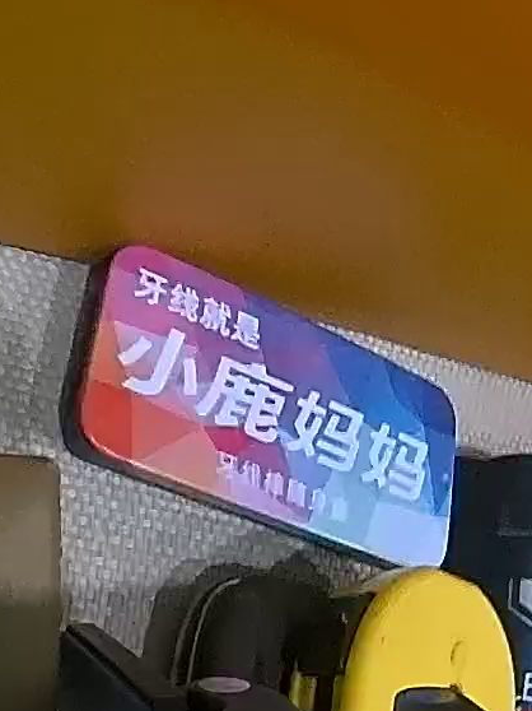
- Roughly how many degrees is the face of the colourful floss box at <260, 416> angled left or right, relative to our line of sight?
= 35 deg right
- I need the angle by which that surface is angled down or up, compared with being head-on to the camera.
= 17 deg up
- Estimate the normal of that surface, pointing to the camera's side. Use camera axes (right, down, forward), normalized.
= [0.55, -0.30, -0.78]
